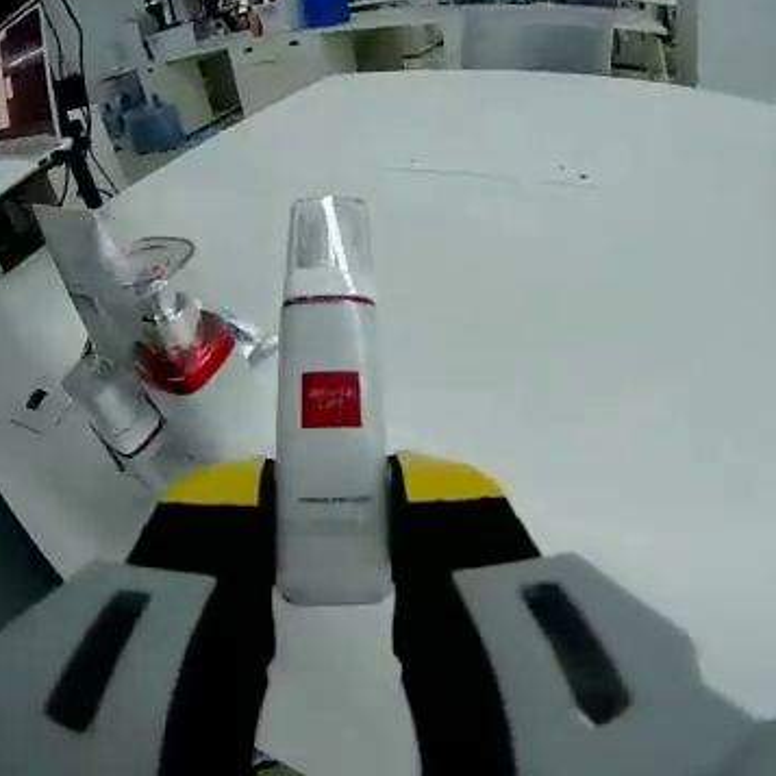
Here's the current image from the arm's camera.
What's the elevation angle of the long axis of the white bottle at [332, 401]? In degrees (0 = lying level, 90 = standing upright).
19°
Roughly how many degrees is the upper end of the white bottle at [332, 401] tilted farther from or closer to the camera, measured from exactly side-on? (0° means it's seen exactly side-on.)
farther from the camera by 23°
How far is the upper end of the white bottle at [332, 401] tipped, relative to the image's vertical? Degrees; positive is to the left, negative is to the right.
0
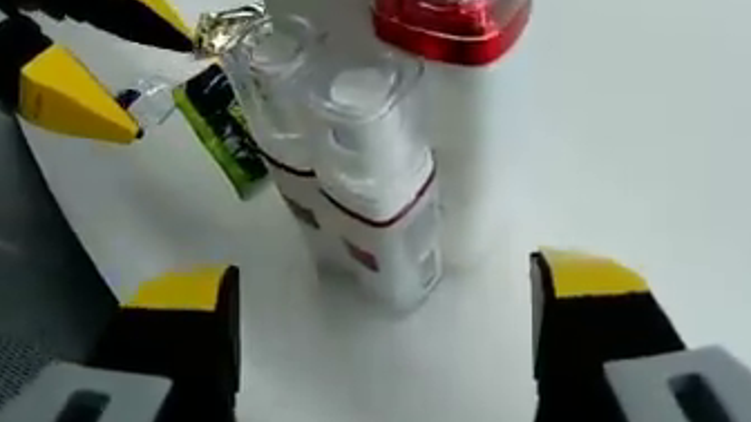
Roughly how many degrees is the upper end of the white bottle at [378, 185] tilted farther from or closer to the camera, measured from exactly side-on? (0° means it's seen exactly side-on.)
closer to the camera by 55°
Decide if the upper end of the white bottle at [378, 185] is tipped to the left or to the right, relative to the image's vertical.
to the left
